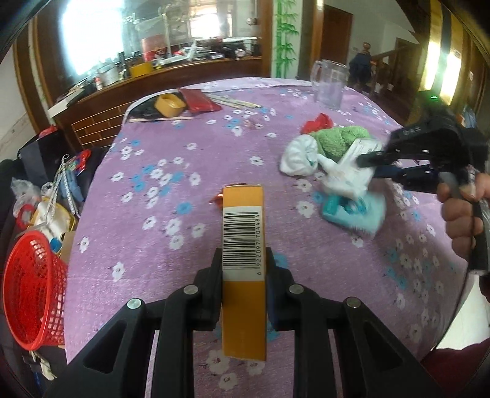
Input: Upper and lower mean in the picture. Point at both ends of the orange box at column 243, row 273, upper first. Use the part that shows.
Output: column 243, row 184 and column 244, row 361
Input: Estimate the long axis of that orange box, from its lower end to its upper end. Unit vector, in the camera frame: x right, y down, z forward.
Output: (0.00, -0.95, 0.31)
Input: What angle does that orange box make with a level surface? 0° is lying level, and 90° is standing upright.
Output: 21 degrees
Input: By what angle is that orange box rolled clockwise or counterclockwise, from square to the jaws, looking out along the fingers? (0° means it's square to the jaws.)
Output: 0 degrees
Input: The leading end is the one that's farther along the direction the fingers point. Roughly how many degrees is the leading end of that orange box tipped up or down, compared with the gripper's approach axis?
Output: 58 degrees up
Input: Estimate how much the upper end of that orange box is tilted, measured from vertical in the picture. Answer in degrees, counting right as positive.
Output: 0
